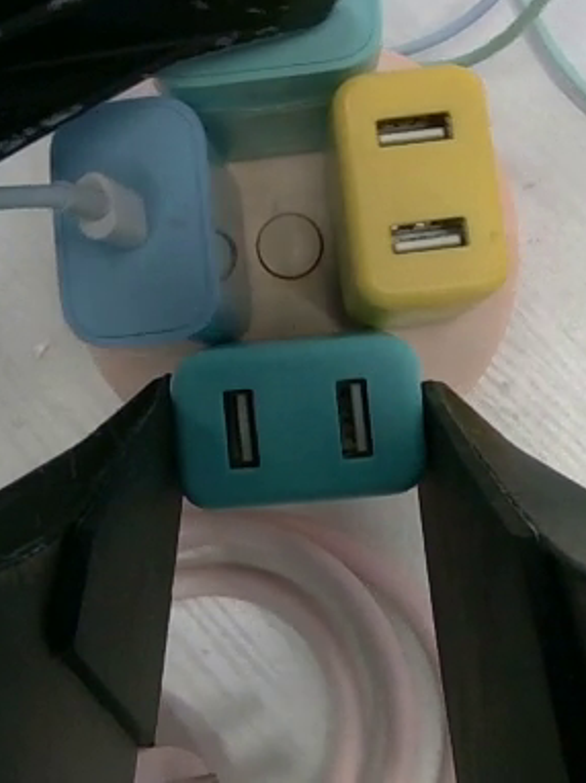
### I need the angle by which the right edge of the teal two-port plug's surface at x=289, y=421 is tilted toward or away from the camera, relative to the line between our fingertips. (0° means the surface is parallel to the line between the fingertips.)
1° toward

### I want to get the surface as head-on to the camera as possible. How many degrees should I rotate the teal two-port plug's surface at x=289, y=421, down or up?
turn it 3° up

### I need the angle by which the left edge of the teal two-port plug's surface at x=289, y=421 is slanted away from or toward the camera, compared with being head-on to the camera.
3° away

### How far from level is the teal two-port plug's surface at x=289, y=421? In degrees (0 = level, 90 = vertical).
1°

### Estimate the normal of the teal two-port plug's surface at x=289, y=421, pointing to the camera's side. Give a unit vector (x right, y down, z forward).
[-0.05, 0.02, -1.00]

